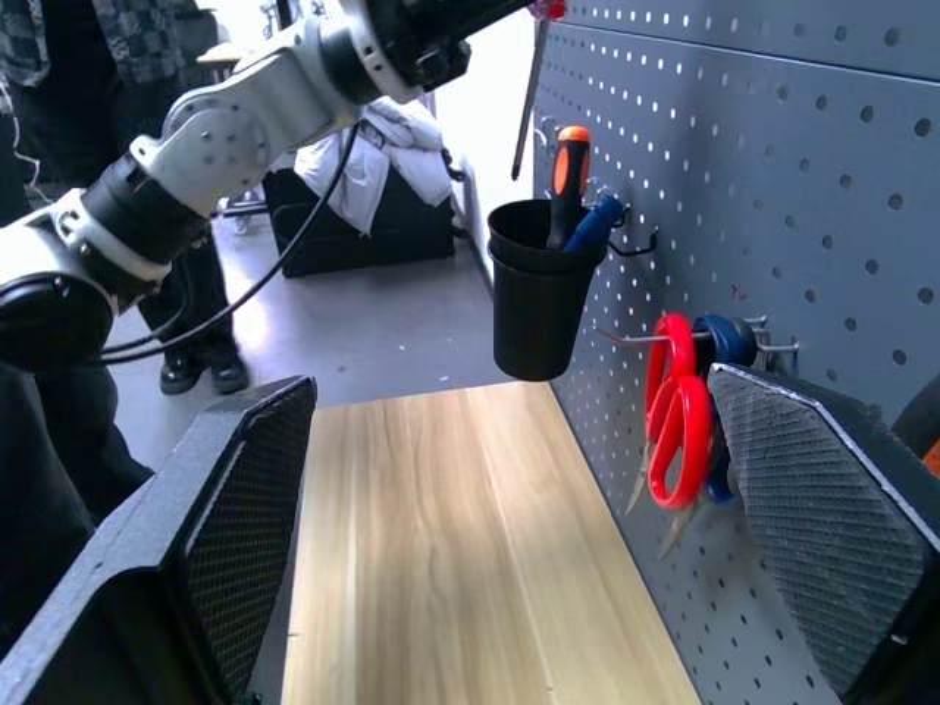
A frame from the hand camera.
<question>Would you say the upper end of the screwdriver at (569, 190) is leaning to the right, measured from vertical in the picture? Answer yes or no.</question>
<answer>yes</answer>
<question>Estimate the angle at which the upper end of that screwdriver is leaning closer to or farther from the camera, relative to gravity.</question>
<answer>farther by 25 deg</answer>
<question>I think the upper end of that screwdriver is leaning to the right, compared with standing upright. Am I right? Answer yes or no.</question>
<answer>yes</answer>
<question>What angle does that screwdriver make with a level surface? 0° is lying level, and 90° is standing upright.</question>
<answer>64 deg</answer>
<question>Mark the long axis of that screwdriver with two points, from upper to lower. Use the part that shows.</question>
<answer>(579, 126) and (559, 250)</answer>
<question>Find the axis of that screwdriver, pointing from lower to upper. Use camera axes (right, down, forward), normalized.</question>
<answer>[0.14, -0.98, -0.15]</answer>
